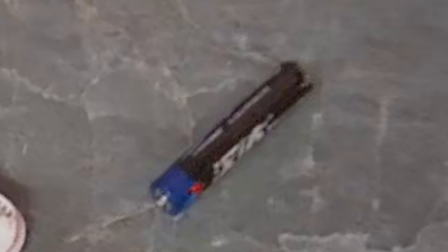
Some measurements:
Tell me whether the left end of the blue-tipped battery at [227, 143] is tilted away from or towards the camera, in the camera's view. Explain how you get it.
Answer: Ends: left [159, 209]; right [302, 70]
Axis, right to left (right, down, forward): [-0.66, 0.62, -0.41]
Result: towards the camera
